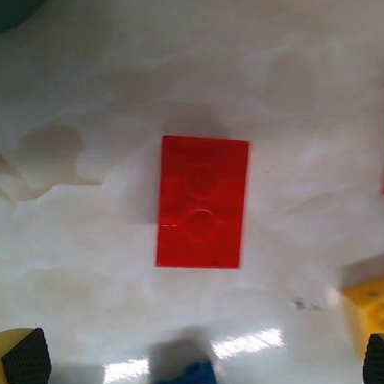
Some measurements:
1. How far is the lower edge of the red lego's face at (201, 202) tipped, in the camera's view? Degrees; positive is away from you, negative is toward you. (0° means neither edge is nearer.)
9
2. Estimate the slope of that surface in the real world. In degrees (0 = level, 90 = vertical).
1°
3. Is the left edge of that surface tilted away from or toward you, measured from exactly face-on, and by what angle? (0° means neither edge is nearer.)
toward by 6°
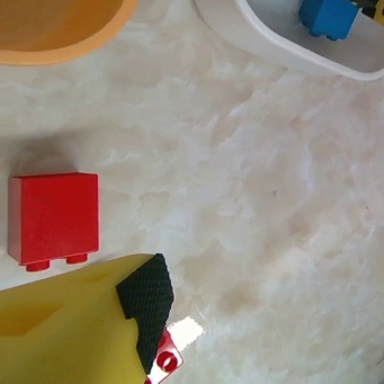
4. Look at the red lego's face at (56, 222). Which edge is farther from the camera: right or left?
right
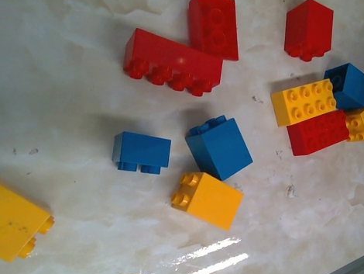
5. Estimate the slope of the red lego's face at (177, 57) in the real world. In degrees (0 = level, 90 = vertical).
3°
